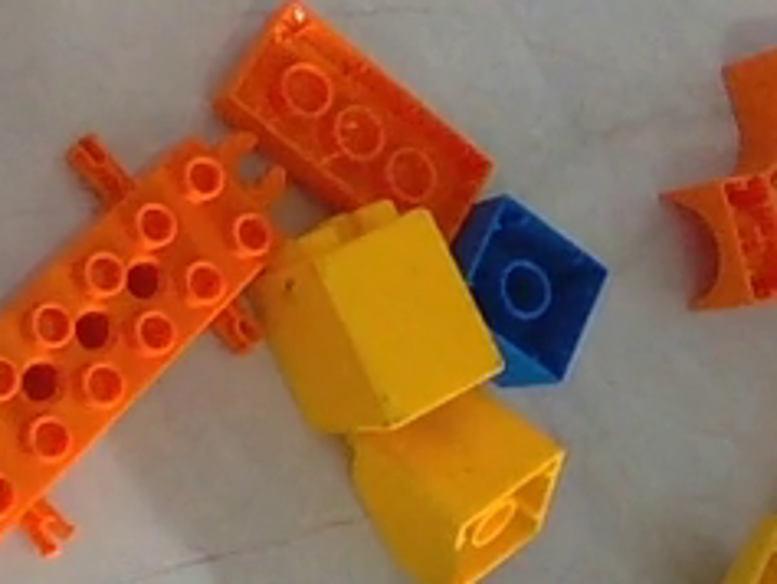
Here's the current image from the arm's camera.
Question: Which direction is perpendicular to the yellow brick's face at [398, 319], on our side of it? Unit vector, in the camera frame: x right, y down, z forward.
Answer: [0.57, -0.15, -0.81]

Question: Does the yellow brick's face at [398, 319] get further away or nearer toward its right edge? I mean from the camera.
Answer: further away

